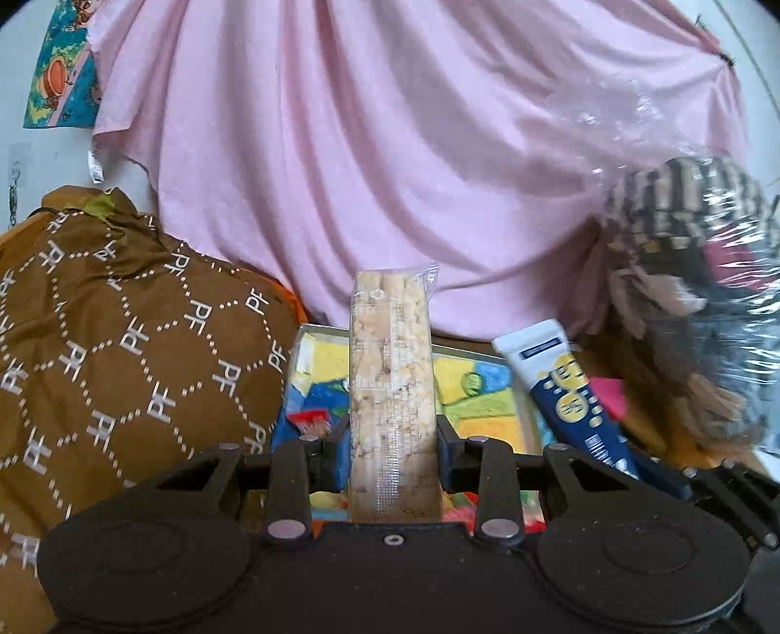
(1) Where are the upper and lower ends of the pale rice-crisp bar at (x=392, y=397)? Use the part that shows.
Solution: (x=391, y=270) and (x=394, y=524)
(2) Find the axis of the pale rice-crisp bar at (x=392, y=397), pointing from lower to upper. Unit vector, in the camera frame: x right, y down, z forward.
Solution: [-0.01, -0.89, 0.46]
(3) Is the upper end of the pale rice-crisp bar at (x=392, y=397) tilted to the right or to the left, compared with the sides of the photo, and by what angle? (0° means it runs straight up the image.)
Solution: To the left by 1 degree
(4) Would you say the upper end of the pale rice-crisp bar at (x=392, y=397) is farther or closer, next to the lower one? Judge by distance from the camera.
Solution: Farther
